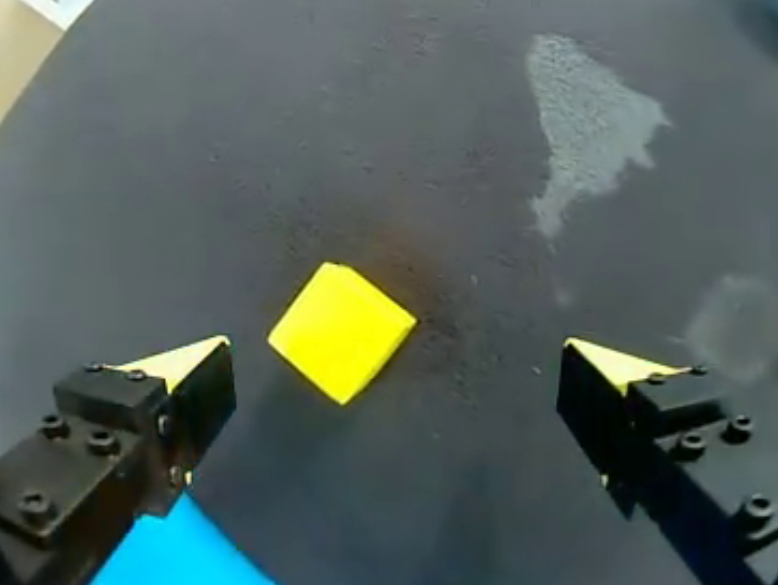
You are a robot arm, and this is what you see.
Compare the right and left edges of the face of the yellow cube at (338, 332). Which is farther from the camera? The left edge.
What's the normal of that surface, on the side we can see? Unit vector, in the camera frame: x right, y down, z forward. x=-0.09, y=-0.04, z=-0.99
